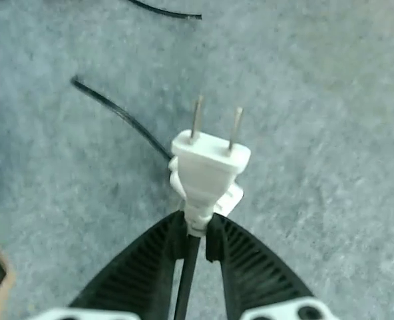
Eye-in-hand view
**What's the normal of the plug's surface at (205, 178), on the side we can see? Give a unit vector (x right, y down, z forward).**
x=-0.34, y=0.55, z=-0.76

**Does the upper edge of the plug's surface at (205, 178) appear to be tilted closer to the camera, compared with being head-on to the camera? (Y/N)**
Y

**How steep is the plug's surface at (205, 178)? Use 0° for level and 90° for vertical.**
55°

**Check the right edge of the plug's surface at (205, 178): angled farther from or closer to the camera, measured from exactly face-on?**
closer

